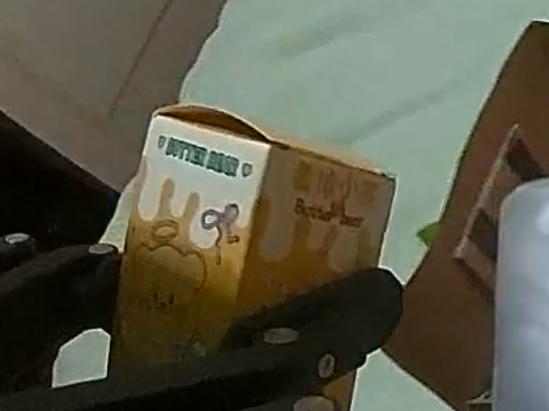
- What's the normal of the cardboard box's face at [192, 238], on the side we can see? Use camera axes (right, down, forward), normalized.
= [-0.69, -0.11, -0.72]
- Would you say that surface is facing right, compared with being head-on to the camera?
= No
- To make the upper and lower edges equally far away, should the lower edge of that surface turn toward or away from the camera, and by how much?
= Turn it away from the camera by 7°
